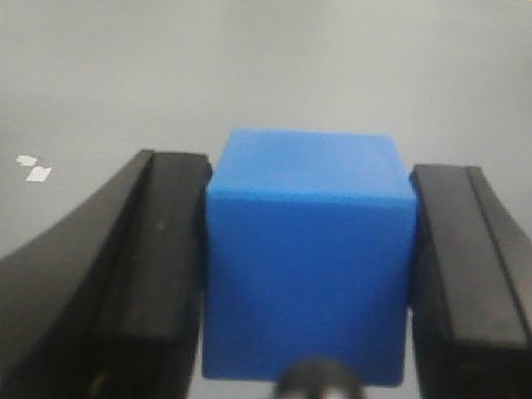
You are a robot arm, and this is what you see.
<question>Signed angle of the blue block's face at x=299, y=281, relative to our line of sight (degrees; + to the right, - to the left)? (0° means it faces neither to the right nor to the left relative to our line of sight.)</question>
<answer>0</answer>
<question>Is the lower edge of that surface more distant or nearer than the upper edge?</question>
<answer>more distant</answer>
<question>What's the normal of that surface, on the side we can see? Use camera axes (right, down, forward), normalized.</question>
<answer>(-0.04, 0.48, -0.88)</answer>
